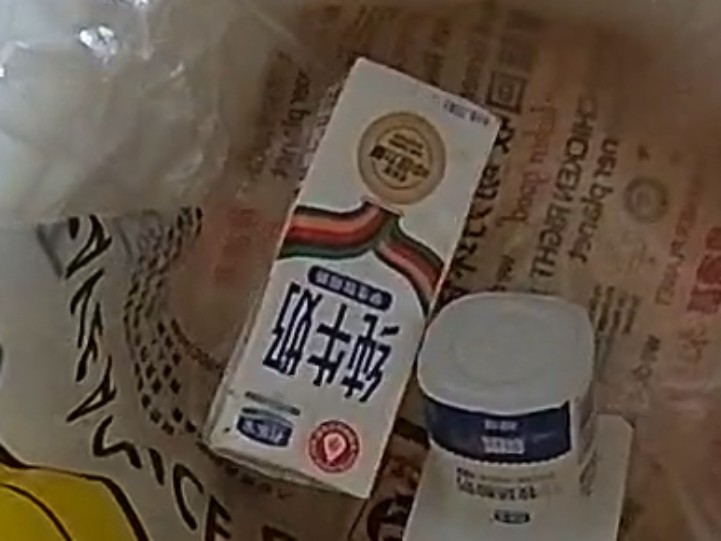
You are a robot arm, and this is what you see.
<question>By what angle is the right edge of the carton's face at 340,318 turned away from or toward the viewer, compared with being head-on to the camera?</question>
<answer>toward by 1 deg</answer>
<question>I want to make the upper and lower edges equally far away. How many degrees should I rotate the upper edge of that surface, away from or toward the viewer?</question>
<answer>0 deg</answer>
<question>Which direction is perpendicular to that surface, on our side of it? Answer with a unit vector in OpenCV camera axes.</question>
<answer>x=0.01, y=-0.04, z=-1.00</answer>
